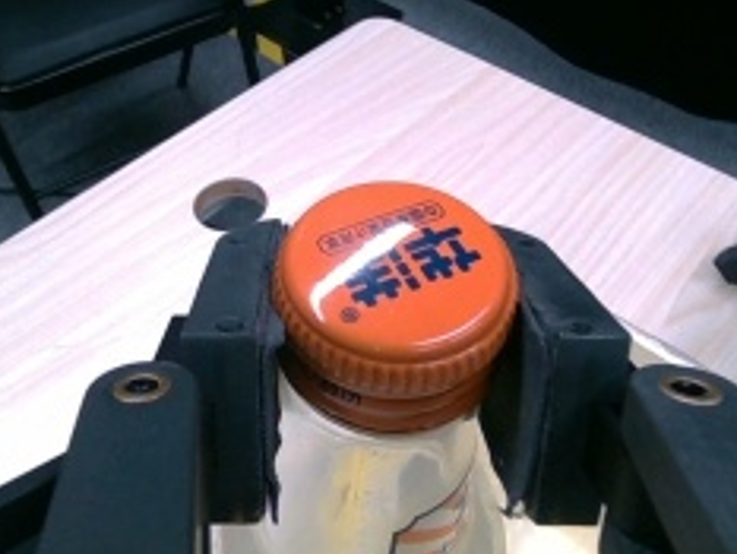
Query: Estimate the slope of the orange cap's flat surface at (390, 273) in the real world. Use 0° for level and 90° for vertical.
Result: 4°.
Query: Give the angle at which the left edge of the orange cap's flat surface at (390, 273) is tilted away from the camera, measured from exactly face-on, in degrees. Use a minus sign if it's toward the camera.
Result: -5
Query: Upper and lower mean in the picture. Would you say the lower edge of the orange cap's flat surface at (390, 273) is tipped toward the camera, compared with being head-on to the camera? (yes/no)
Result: Yes.
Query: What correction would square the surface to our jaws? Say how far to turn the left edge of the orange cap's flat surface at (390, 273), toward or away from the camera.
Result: Turn it toward the camera by 1°.
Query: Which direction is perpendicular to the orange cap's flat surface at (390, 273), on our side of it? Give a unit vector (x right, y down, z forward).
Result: (0.04, -0.67, -0.74)
